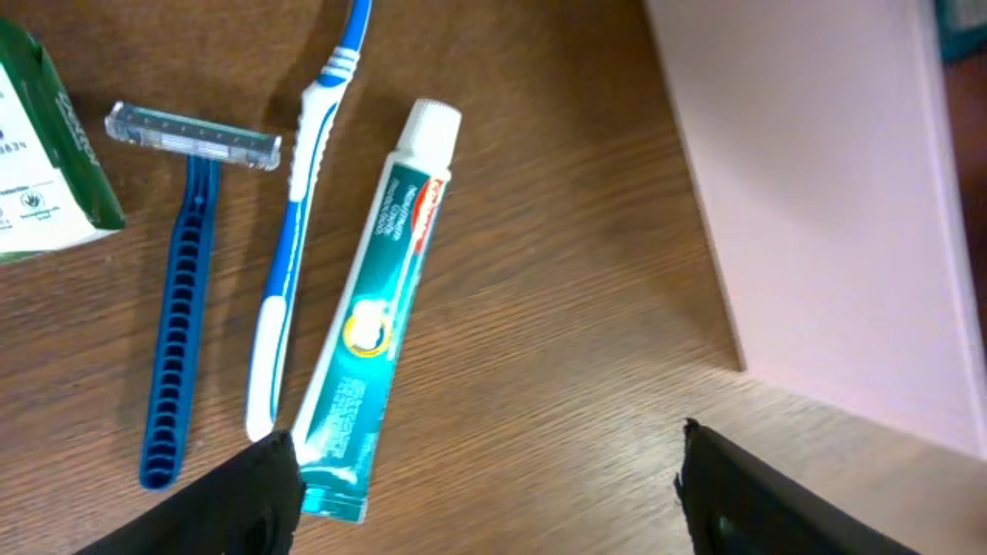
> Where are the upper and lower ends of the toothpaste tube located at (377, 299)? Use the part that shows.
(439, 102) and (310, 513)
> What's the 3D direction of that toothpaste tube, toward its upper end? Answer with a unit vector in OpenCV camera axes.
(0.31, -0.95, -0.04)
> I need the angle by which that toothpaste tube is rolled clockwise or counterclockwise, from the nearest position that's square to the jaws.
CW by 19°.
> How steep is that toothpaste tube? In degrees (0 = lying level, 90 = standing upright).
3°.
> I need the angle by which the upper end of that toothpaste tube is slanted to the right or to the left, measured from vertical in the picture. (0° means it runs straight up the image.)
Right by 17°.
